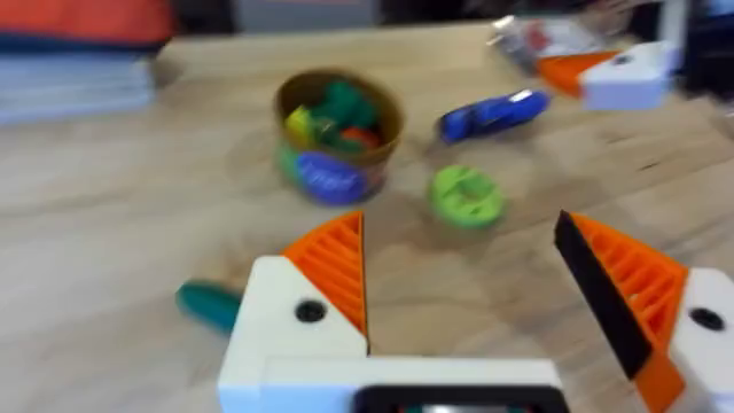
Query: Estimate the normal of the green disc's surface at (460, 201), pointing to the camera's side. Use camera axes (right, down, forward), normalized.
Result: (0.18, -0.61, -0.77)
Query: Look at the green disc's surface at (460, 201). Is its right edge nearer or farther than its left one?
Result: farther
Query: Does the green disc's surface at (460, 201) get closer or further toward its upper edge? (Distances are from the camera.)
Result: further
